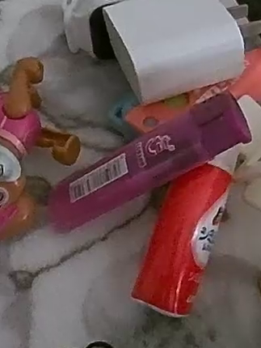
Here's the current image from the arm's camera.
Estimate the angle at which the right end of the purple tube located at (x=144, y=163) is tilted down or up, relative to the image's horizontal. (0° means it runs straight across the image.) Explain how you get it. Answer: Ends: right (x=241, y=110); left (x=47, y=218)
Result: up by 29 deg
